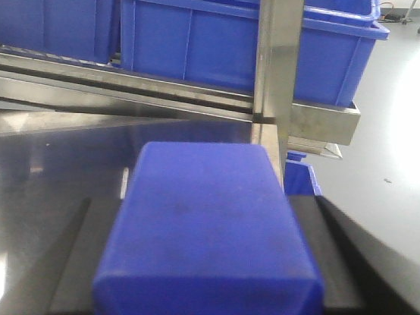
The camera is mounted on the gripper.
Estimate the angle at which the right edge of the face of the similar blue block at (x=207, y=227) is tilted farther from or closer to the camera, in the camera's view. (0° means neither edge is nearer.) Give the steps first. Normal (right, down, forward): x=-0.01, y=-0.87, z=-0.49
Result: closer to the camera by 1 deg
